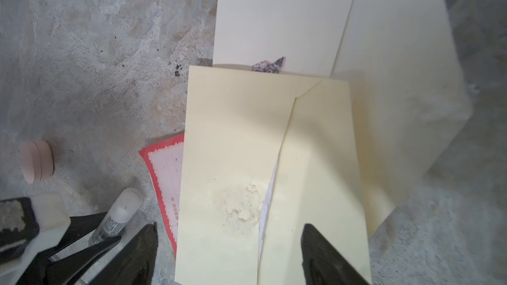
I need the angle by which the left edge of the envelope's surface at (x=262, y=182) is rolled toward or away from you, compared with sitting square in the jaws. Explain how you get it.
Normal (right, down, forward): [-0.25, 0.19, -0.95]
Line between the fingertips: [0.99, -0.01, 0.16]
Result: Away from me by 23 deg.

